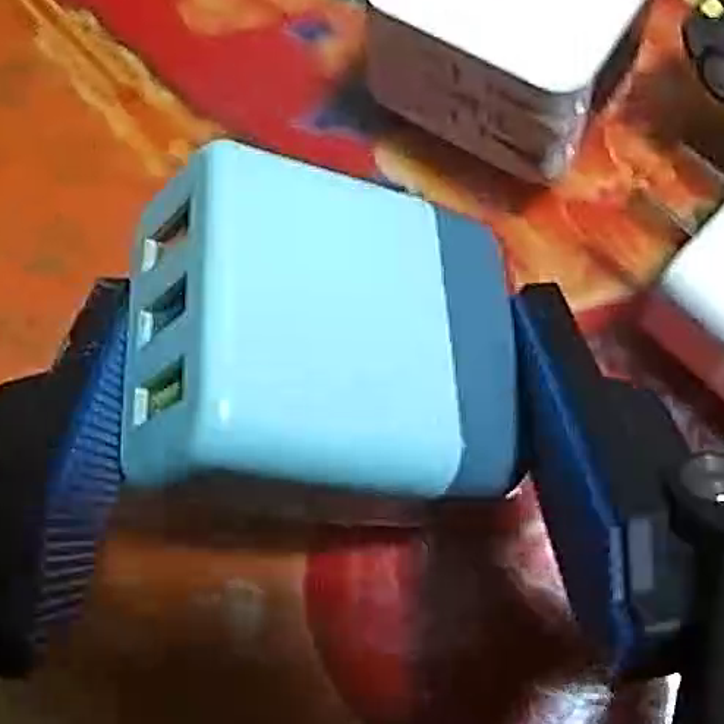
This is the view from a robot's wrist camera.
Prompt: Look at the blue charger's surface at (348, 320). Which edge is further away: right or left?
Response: Right

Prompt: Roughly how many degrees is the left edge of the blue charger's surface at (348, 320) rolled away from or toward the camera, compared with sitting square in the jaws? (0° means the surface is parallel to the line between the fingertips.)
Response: 29° toward

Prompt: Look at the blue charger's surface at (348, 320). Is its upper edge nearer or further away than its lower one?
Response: Further away

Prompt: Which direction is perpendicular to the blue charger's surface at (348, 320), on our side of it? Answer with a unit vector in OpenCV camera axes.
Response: [0.52, -0.39, -0.76]

